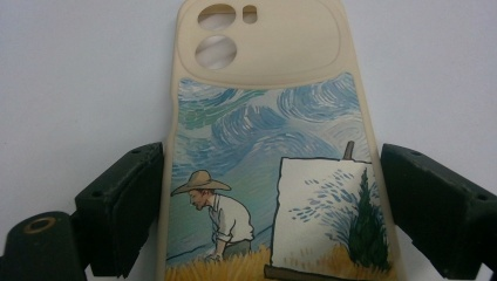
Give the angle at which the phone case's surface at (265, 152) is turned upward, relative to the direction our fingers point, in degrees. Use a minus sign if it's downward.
39
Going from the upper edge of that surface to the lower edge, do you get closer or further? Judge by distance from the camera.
closer
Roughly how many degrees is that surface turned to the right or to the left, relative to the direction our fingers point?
left by 1°
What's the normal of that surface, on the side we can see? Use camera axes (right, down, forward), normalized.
(-0.01, -0.37, -0.93)
